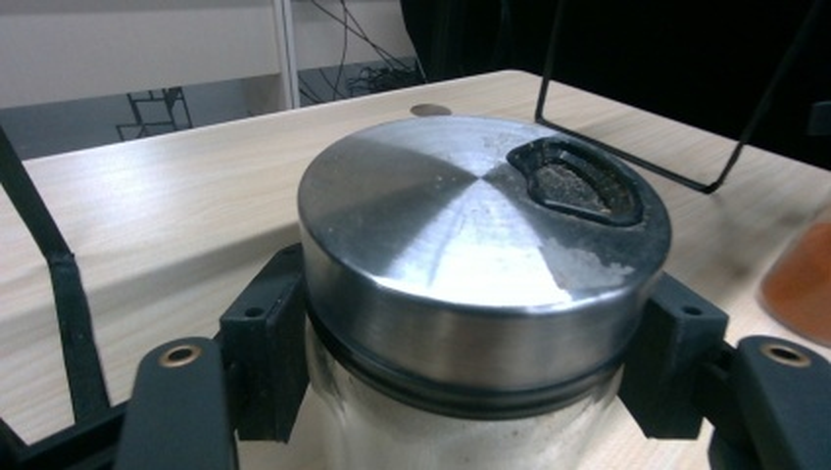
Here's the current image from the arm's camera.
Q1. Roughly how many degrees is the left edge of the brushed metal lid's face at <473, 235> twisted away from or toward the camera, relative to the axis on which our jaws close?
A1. 2° toward the camera

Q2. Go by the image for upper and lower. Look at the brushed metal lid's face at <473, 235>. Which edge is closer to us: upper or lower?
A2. the lower edge

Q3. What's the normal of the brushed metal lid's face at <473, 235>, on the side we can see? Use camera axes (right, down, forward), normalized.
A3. x=0.04, y=-0.76, z=-0.65

